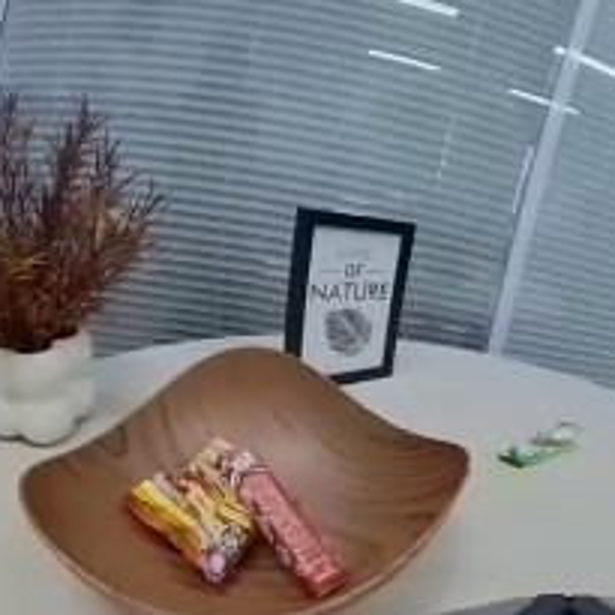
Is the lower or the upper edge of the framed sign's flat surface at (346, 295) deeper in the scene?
The lower edge
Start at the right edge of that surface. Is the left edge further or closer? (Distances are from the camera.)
Closer
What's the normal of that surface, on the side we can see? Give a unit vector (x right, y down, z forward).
x=0.49, y=0.26, z=-0.83
